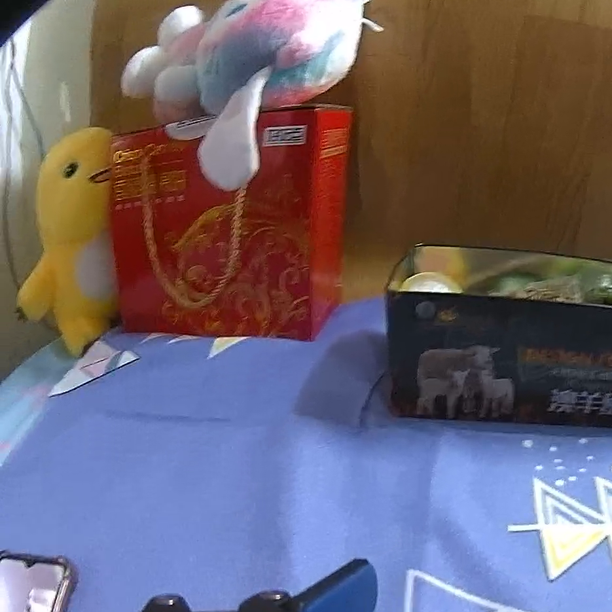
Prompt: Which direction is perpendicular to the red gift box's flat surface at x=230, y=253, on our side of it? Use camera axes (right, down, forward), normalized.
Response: (-0.32, 0.33, -0.89)

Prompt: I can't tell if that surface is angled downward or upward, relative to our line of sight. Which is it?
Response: down

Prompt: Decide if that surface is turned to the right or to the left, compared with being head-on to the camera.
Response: left

